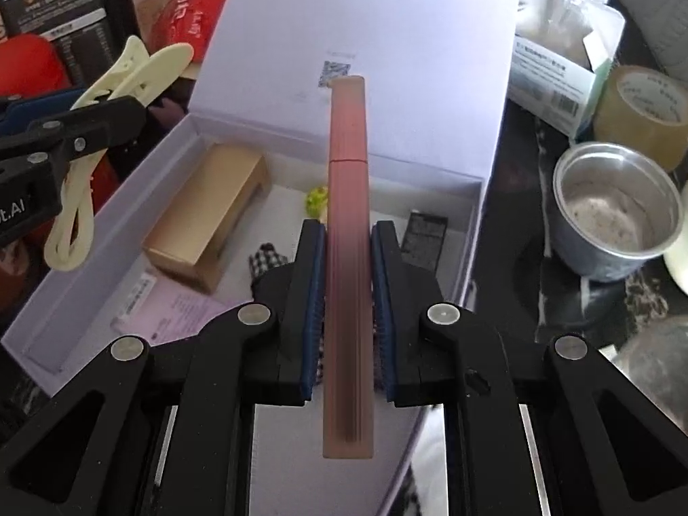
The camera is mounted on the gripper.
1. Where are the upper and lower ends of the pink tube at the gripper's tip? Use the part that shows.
(346, 76) and (350, 459)
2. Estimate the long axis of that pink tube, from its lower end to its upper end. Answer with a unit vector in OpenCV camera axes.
[-0.01, -0.92, 0.39]
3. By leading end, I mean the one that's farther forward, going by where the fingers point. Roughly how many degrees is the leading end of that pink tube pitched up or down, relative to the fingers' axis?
up by 34 deg
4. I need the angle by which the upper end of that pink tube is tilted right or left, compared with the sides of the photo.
left by 1 deg
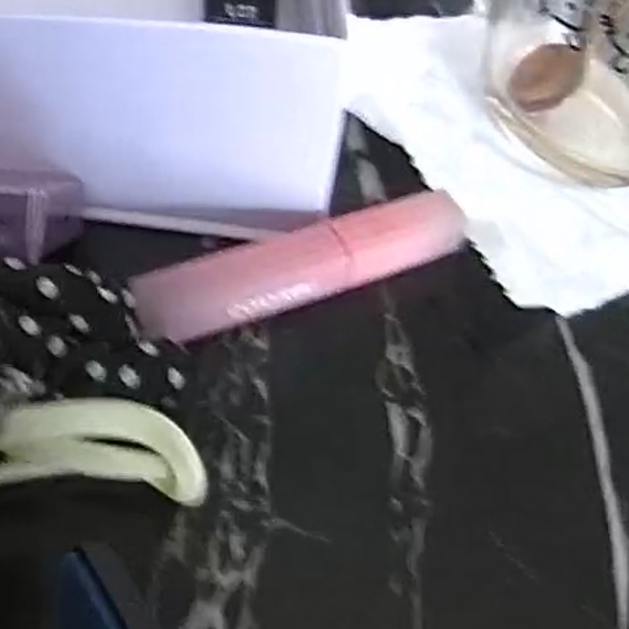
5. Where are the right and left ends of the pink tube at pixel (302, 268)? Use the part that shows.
(463, 216) and (139, 318)
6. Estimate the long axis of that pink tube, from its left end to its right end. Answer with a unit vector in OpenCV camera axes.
[0.86, -0.27, 0.44]
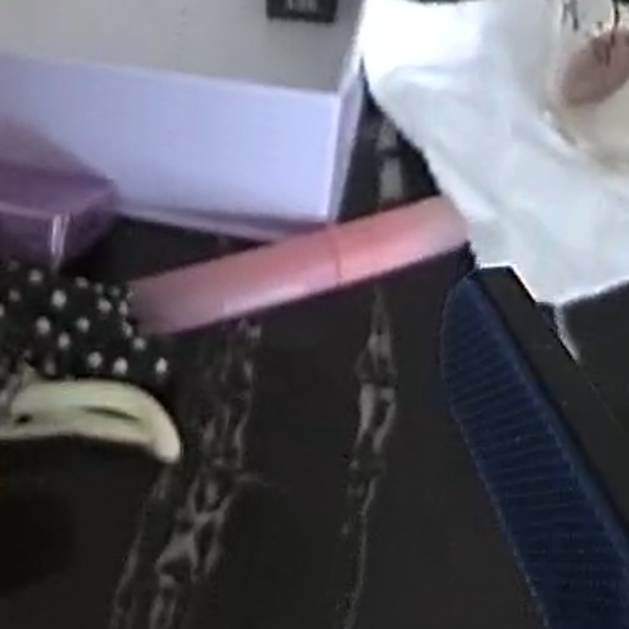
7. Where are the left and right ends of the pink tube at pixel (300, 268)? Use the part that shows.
(136, 314) and (463, 217)
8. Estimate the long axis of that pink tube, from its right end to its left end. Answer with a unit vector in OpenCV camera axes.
[-0.93, 0.28, -0.23]
